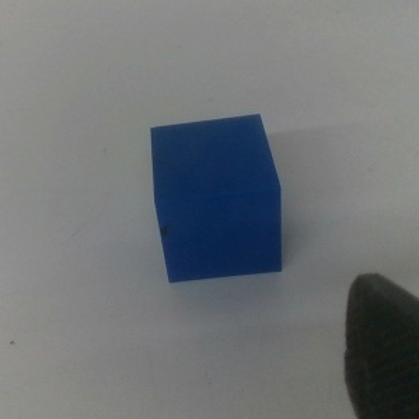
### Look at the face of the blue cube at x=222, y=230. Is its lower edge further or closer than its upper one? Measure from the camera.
further

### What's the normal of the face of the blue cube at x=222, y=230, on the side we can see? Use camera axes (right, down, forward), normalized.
(0.12, 0.73, -0.68)

